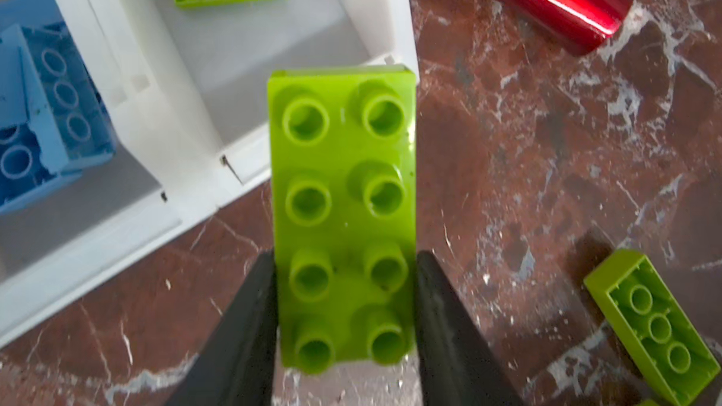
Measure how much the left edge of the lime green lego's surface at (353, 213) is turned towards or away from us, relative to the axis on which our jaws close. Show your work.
Normal (right, down, forward): x=0.12, y=0.40, z=-0.91
Line between the fingertips: x=1.00, y=-0.01, z=0.04
Result: 4 deg towards.
